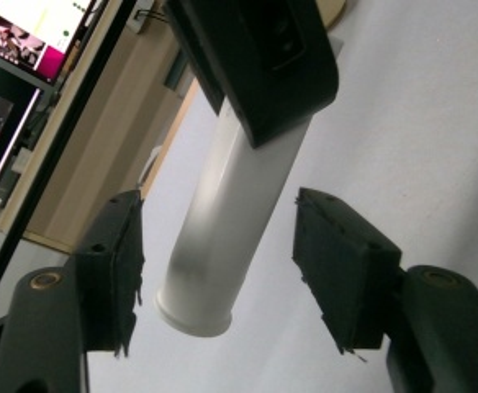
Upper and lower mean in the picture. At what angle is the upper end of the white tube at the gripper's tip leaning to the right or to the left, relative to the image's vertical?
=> To the right by 21 degrees.
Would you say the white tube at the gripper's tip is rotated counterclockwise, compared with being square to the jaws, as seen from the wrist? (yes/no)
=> No.
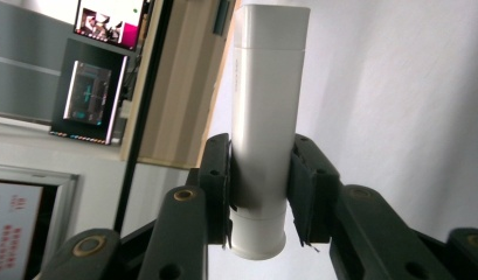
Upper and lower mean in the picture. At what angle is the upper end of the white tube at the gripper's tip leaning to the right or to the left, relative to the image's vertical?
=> To the right by 6 degrees.
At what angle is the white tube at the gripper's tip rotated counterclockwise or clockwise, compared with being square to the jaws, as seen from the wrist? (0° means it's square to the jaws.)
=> Clockwise by 3 degrees.
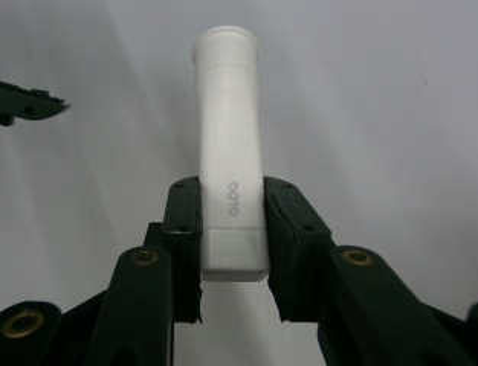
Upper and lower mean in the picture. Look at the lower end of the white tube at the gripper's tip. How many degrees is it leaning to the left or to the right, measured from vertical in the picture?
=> To the right by 3 degrees.
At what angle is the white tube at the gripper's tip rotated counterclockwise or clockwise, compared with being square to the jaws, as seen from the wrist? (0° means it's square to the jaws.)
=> Counterclockwise by 1 degree.
